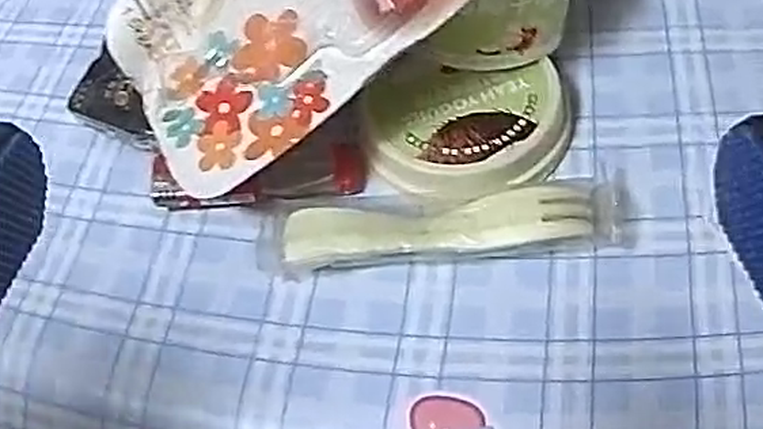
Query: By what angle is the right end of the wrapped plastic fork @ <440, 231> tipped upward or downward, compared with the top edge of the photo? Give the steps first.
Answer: Ends: right <605, 208>; left <273, 245>
Result: 6 degrees up.
